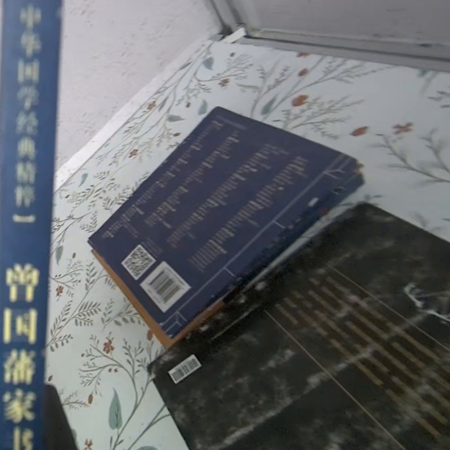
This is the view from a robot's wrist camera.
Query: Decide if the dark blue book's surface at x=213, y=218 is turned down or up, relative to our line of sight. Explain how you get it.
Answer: Normal (right, down, forward): [-0.25, -0.48, -0.84]
Result: Up.
